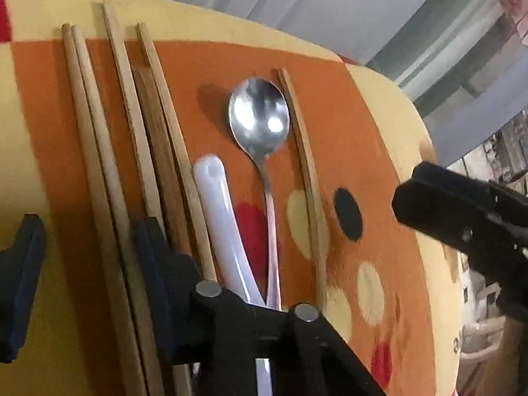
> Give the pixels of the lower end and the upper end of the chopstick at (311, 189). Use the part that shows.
(321, 313) and (283, 67)
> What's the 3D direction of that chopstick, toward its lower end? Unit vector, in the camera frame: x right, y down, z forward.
(0.12, 0.95, -0.29)
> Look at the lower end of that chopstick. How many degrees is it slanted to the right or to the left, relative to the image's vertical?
to the right by 9 degrees
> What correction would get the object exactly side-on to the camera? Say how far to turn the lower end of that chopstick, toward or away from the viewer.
turn it away from the viewer by 19 degrees
